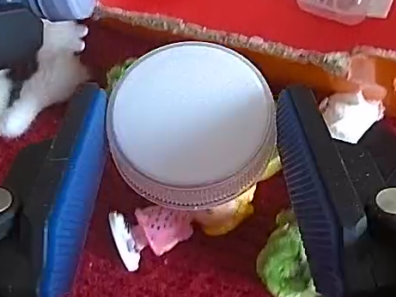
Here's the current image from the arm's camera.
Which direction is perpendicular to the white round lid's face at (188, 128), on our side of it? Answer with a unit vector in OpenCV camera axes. (-0.11, -0.38, -0.92)
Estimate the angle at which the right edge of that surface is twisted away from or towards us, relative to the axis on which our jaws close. 8° towards us.
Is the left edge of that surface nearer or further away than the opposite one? Further away.
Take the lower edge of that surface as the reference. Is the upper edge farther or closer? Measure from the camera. Farther.
